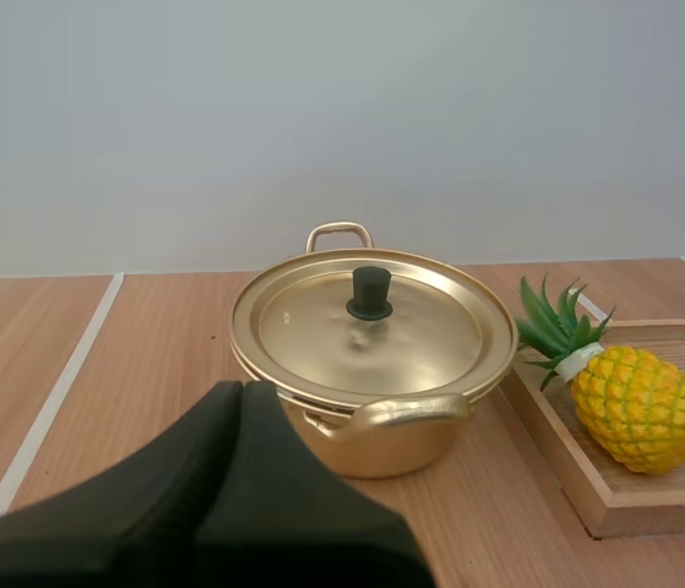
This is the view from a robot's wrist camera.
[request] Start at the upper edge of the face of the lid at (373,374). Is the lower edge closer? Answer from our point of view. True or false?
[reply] True.
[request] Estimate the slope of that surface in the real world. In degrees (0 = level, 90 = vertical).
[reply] 3°.
